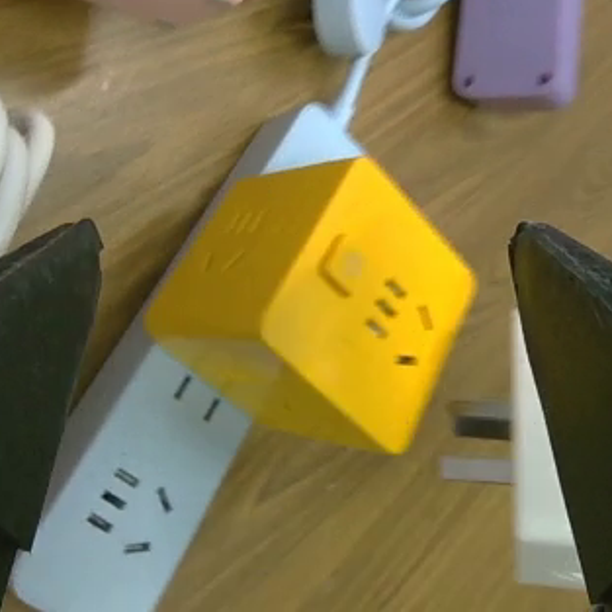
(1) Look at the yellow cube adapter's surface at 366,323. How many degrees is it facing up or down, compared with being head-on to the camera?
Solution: down by 2°
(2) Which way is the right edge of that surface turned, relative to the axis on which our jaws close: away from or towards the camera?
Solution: away from the camera
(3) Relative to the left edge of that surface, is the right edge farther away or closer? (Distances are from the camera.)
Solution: farther away
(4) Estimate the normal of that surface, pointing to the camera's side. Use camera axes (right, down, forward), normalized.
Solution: (0.62, 0.02, -0.78)
